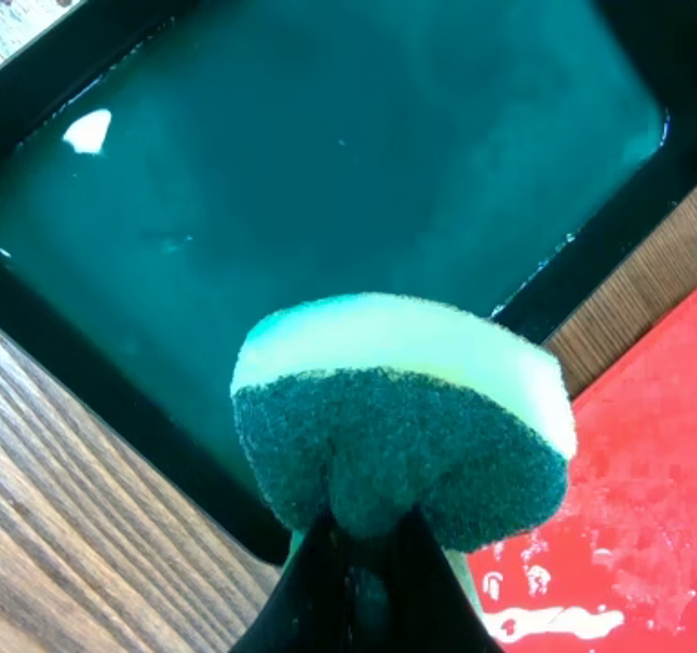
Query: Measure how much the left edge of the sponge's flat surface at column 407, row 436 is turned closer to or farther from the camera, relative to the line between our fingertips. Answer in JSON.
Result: {"direction": "farther", "degrees": 1}
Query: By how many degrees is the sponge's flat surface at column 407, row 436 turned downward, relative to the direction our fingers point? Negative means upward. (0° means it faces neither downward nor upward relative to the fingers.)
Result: 12
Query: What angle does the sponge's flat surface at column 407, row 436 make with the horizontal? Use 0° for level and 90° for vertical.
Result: 36 deg
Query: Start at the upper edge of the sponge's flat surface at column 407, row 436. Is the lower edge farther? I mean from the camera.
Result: Yes
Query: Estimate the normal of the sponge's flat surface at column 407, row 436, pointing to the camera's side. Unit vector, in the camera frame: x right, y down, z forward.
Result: [-0.06, 0.62, -0.78]
